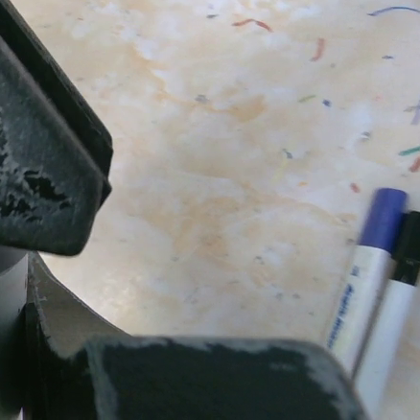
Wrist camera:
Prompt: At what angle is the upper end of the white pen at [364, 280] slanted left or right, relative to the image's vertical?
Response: right by 17 degrees

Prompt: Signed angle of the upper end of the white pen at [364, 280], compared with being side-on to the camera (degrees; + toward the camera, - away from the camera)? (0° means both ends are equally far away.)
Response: -7

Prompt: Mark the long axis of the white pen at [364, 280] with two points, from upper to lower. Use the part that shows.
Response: [392, 188] and [337, 370]

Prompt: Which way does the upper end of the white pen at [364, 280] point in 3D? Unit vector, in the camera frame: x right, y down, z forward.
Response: [0.29, -0.94, 0.17]

